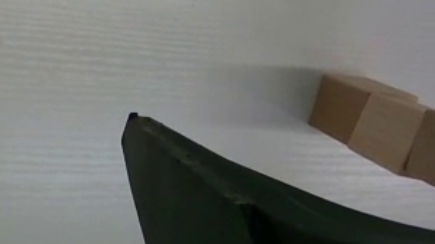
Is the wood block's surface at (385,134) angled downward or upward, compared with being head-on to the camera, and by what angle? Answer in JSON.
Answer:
{"direction": "up", "degrees": 7}
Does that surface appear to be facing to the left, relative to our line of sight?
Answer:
Yes.
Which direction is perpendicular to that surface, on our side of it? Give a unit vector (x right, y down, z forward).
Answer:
[-0.82, -0.11, -0.56]
